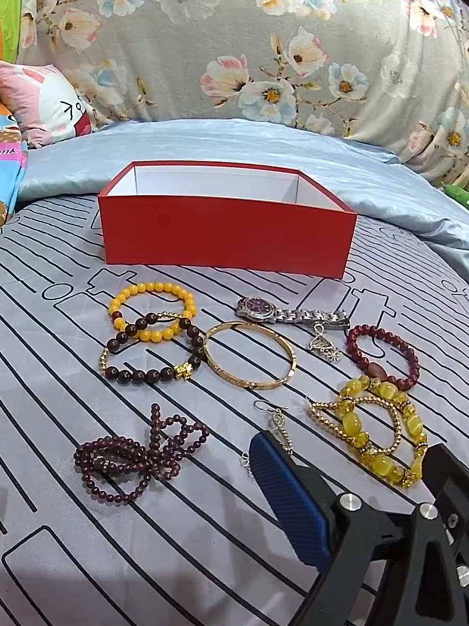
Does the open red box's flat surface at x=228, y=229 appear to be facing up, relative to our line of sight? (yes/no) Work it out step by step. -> Normal (right, down, forward): [0.07, 0.62, -0.78]
Result: no
